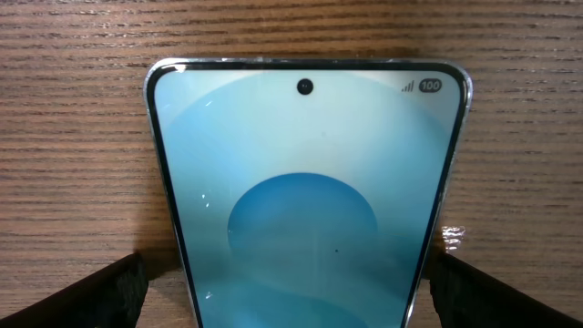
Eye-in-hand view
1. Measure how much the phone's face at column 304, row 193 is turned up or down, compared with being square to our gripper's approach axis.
0 degrees
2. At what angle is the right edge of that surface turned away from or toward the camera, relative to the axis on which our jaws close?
0 degrees
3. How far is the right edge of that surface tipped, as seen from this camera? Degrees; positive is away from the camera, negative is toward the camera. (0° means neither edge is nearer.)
2
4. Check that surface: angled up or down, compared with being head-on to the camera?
down
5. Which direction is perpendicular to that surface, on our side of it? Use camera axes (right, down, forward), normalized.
(0.00, 0.44, -0.90)
